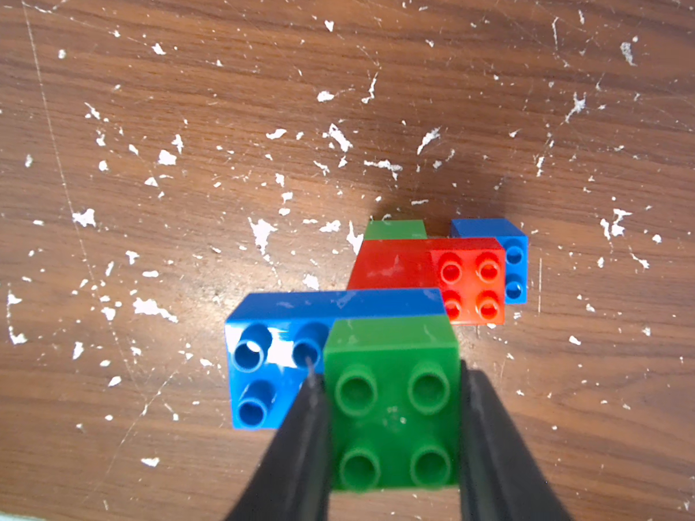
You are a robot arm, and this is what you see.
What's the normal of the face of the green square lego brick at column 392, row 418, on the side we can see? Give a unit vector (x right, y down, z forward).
[-0.08, 0.08, -0.99]
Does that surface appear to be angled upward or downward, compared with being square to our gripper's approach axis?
Upward
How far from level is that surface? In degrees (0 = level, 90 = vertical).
11°
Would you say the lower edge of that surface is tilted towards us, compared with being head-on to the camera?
No
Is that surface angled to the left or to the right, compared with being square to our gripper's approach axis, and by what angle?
1° to the right
